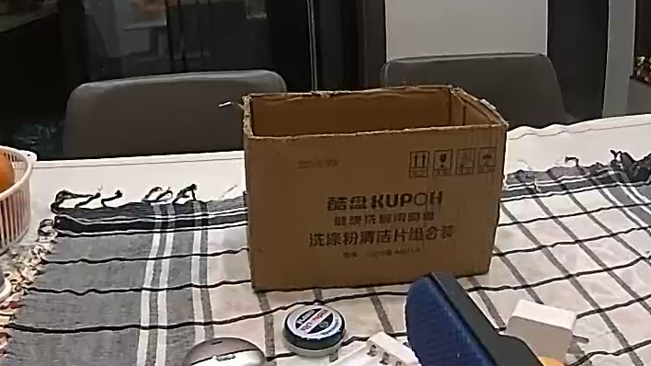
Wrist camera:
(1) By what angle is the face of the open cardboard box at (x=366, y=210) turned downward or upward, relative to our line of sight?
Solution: 27° downward
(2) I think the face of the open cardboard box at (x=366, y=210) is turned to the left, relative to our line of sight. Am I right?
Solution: no
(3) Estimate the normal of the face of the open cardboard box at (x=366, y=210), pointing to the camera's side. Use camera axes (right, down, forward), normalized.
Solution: [0.11, 0.40, -0.91]
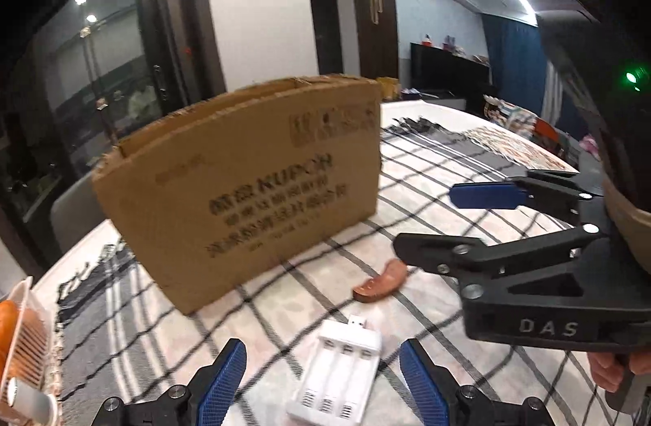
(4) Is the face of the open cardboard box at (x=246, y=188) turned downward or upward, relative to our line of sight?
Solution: downward
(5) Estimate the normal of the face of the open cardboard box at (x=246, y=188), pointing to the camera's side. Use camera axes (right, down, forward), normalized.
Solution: [0.56, 0.46, -0.69]
